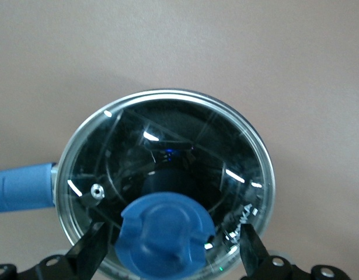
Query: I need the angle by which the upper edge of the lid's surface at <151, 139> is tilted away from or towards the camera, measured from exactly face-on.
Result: 5° towards
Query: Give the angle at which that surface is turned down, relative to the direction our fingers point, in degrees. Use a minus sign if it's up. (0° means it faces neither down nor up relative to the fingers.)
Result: 0
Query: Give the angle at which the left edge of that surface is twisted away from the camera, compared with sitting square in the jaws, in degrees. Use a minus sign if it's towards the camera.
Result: 0
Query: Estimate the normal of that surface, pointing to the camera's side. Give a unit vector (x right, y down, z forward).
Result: (-0.03, 0.08, -1.00)
